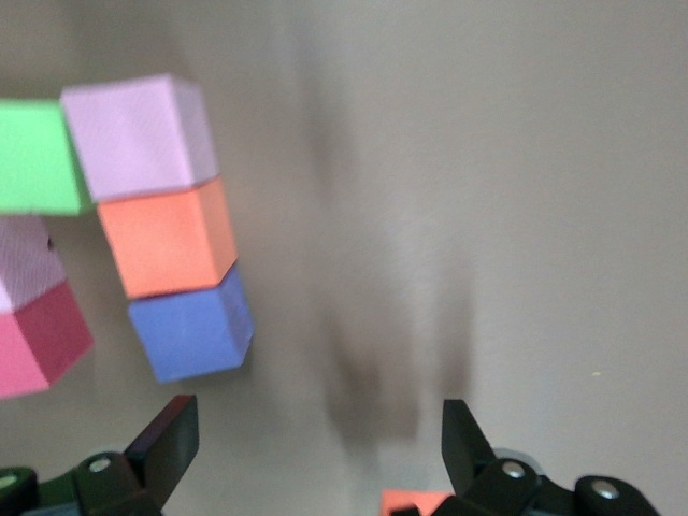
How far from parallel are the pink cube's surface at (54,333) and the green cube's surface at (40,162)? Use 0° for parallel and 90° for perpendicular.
89 degrees.
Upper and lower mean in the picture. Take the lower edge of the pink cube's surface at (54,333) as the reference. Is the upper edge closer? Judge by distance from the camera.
No.
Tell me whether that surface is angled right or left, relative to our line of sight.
Right.
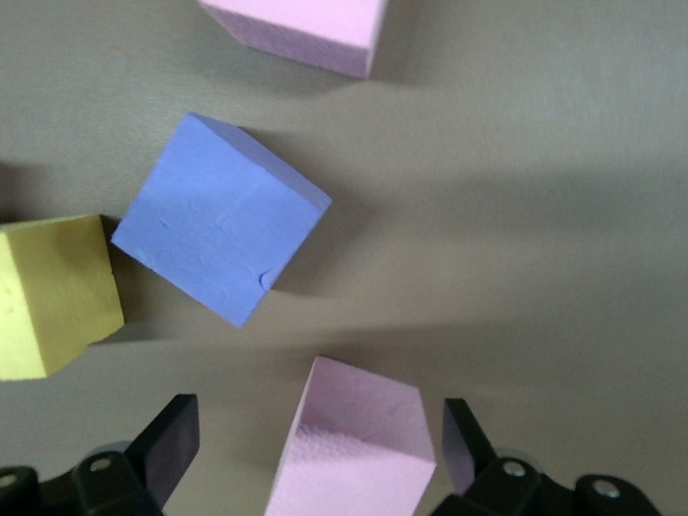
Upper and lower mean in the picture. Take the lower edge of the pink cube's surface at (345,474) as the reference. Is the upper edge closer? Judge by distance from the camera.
Yes.
